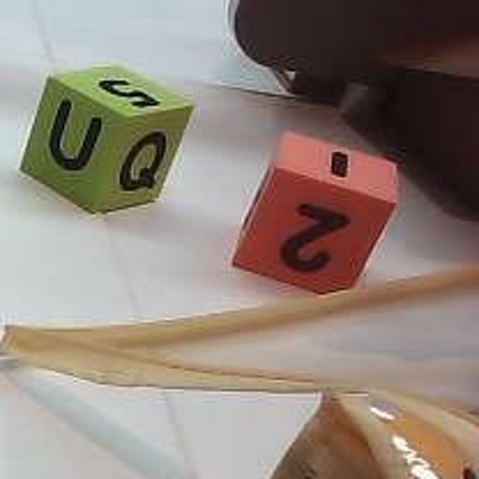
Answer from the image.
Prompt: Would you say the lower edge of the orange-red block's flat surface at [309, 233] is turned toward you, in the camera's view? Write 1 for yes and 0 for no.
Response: 0

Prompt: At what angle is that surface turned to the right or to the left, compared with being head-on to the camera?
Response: left by 4 deg

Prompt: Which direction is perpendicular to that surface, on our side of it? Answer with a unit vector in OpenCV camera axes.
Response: (-0.11, 0.42, -0.90)

